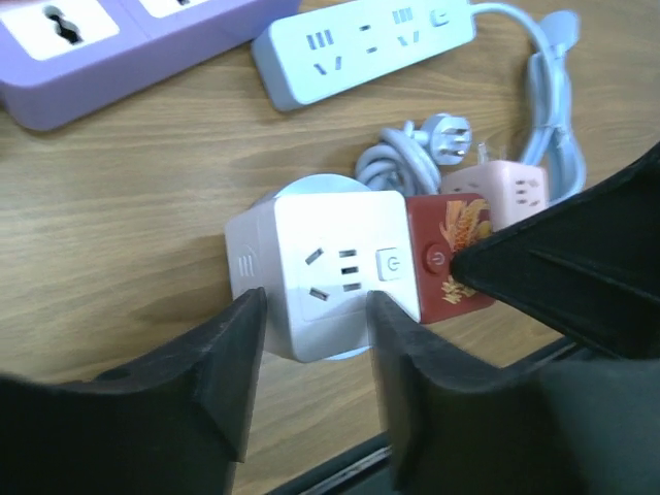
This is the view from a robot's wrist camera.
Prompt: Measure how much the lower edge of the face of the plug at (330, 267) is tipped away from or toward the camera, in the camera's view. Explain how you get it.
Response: Normal (right, down, forward): (0.44, -0.07, -0.89)
Result: toward the camera by 2°

